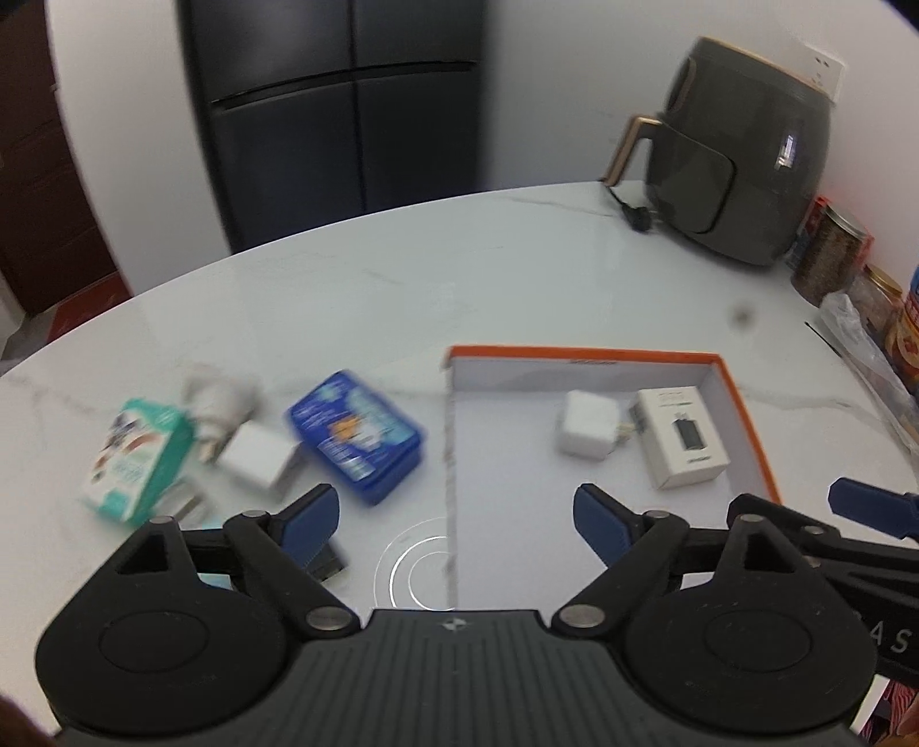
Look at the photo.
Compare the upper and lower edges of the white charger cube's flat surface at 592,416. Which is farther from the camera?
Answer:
the upper edge
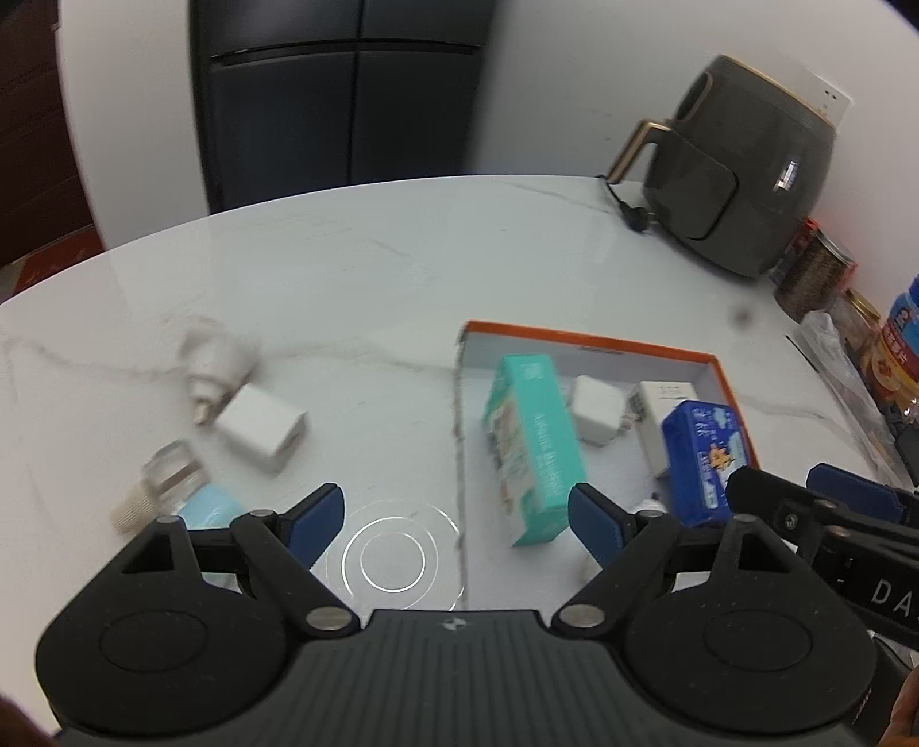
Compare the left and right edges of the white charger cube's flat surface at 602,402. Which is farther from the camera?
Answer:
the right edge
